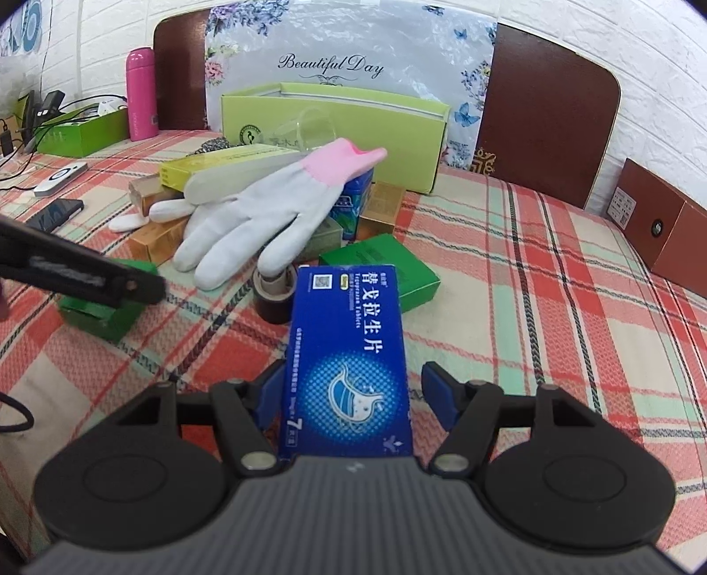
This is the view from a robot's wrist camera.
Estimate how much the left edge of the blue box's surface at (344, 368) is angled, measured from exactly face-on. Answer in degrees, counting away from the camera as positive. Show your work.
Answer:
Normal (right, down, forward): [-0.02, -0.64, -0.76]
Result: 3
